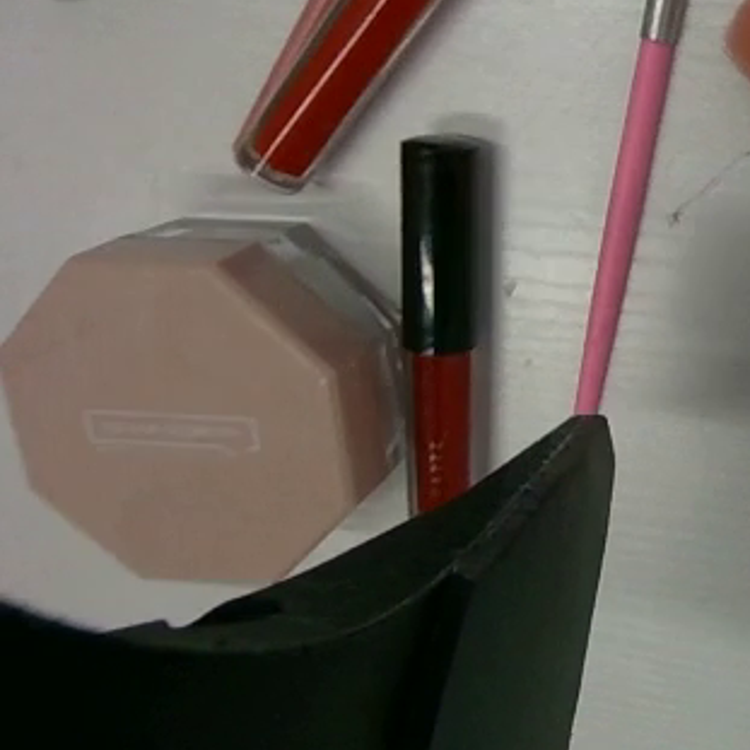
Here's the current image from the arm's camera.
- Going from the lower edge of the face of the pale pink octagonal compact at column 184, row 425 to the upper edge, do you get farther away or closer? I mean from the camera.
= Closer
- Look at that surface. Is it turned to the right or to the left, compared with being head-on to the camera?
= To the left
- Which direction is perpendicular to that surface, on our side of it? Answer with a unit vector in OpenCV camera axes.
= [-0.44, 0.39, -0.81]
